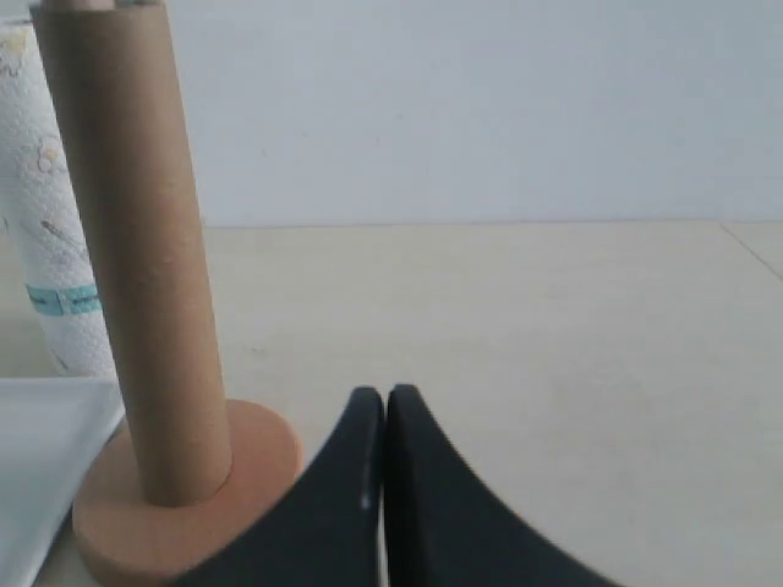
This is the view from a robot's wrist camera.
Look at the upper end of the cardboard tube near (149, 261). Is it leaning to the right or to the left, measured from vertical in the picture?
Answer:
Left
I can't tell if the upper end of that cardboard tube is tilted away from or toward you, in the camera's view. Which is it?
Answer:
Toward
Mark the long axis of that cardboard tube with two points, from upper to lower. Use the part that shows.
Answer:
(102, 5) and (192, 503)
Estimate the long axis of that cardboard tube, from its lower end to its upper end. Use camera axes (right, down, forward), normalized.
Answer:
[0.03, -0.86, -0.51]
